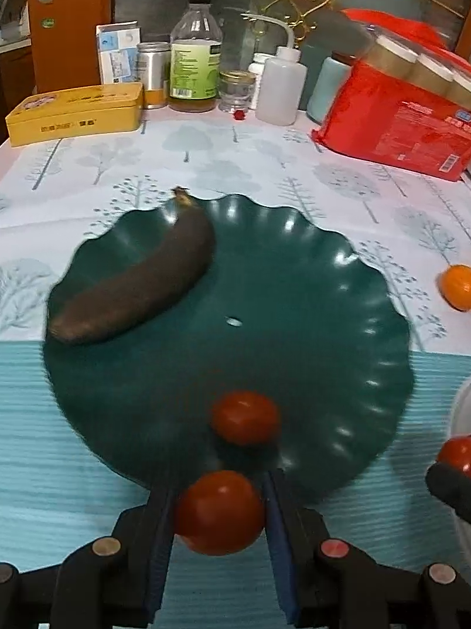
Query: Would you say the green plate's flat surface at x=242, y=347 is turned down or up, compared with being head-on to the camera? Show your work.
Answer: Normal (right, down, forward): x=0.15, y=-0.60, z=-0.78
Result: Up
